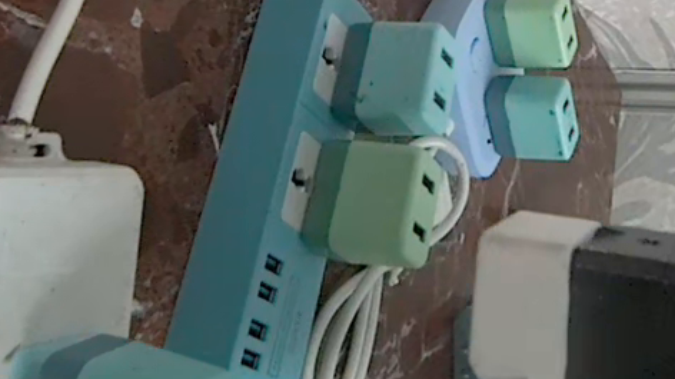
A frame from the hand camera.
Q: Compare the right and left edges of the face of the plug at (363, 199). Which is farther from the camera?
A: Left.
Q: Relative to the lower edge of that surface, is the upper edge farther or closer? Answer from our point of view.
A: Farther.
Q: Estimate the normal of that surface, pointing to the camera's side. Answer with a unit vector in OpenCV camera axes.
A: x=-0.43, y=-0.30, z=-0.85
